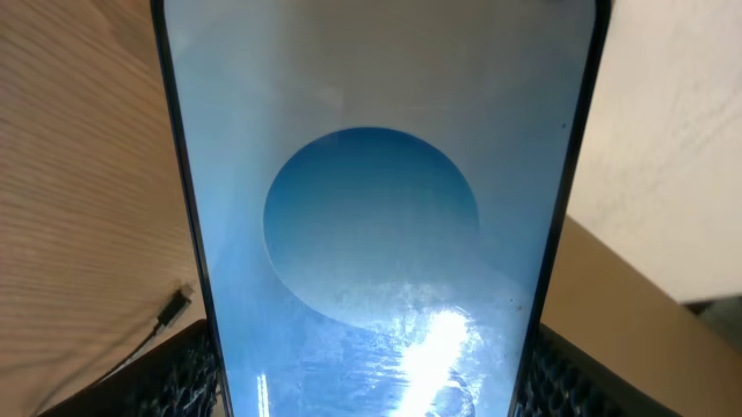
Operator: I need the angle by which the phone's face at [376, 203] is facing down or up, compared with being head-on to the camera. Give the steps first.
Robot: Normal (right, down, forward): (-0.04, 0.35, -0.94)
Result: down by 20 degrees
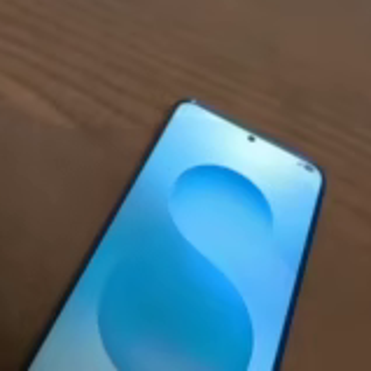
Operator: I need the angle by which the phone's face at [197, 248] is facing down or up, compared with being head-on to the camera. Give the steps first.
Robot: Normal (right, down, forward): (0.32, -0.58, -0.75)
Result: up by 34 degrees
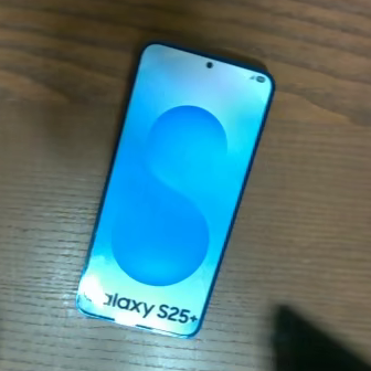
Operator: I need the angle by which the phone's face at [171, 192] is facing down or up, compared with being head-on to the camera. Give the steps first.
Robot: Normal (right, down, forward): (0.16, 0.13, -0.98)
Result: down by 9 degrees
